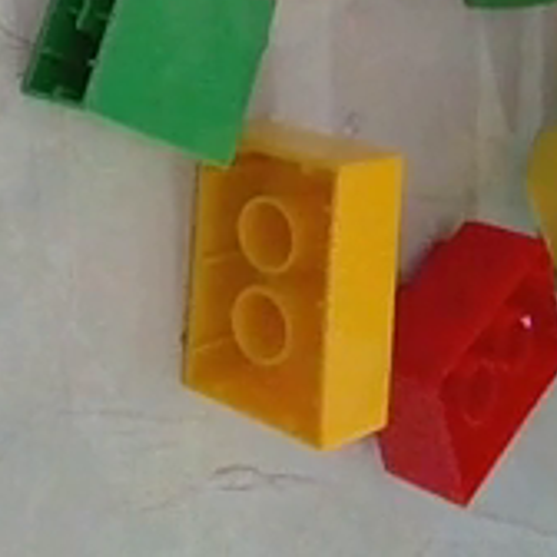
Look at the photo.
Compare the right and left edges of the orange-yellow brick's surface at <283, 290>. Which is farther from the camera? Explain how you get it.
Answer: Normal (right, down, forward): [-0.58, 0.21, -0.79]
Result: The left edge.
